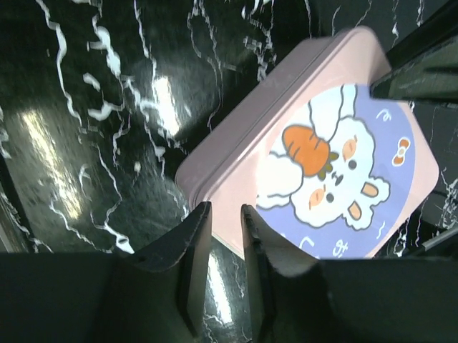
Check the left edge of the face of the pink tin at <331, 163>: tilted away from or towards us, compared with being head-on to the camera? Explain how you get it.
Normal (right, down, forward): (0.34, 0.27, -0.90)
Result: towards
